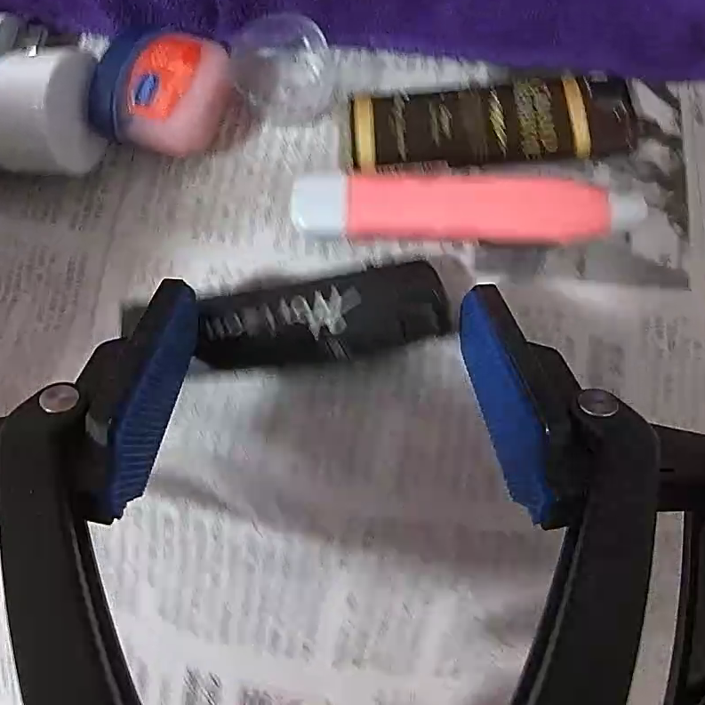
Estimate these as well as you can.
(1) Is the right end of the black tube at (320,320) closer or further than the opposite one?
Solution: closer
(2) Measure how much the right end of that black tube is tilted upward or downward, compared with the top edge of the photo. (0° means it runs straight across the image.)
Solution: 10° upward
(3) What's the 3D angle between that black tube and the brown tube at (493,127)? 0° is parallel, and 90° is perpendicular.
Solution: 8°
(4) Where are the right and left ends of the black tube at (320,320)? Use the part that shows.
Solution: (447,294) and (192,341)
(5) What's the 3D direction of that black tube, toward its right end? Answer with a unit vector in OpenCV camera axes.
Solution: [0.98, -0.18, -0.10]
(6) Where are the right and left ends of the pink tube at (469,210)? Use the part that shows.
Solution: (647,209) and (290,207)
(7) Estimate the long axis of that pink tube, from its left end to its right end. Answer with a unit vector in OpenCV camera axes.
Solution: [0.99, 0.05, -0.10]
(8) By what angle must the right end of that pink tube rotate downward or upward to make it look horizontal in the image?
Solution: 0°
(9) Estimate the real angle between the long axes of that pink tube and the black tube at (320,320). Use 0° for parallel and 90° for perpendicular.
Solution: 14°
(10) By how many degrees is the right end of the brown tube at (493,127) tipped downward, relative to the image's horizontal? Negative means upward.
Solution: -5
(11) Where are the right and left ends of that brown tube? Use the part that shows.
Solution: (638,115) and (348,139)
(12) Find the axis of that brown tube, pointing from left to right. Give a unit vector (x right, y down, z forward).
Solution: [0.99, -0.04, -0.11]
